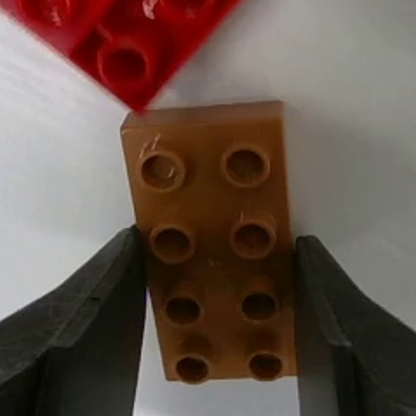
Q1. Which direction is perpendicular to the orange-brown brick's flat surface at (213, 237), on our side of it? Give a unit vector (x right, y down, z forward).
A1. (-0.09, 0.50, -0.86)

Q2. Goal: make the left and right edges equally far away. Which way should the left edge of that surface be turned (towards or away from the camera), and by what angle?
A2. turn it towards the camera by 6 degrees

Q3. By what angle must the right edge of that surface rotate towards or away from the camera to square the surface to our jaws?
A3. turn it away from the camera by 2 degrees

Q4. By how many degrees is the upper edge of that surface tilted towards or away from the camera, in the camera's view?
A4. towards by 33 degrees

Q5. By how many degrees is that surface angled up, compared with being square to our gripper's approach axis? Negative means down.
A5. 24

